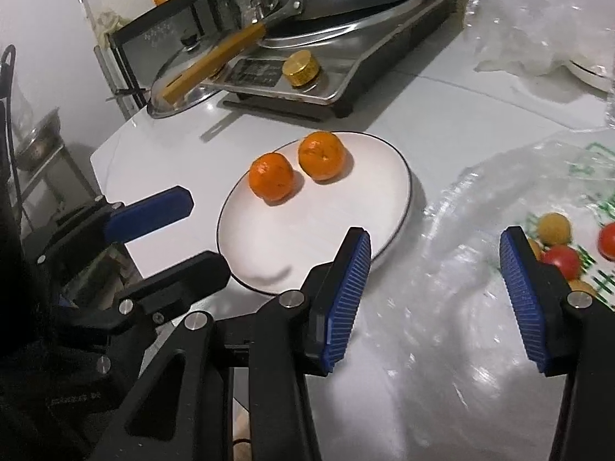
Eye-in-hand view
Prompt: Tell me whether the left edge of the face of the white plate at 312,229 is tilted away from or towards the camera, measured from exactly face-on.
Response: away

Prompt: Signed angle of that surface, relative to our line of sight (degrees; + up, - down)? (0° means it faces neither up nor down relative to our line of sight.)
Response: 40

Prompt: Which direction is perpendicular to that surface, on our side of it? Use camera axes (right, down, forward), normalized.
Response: x=-0.38, y=-0.59, z=-0.71

